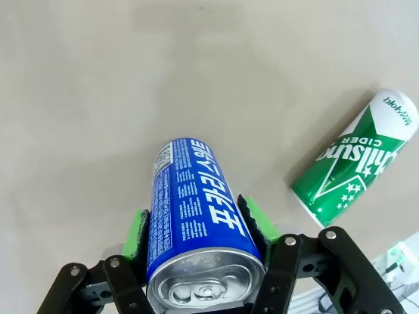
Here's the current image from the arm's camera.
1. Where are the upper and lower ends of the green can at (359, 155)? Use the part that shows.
(405, 96) and (306, 210)
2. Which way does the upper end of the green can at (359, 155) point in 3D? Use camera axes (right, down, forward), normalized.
[0.71, -0.69, -0.15]
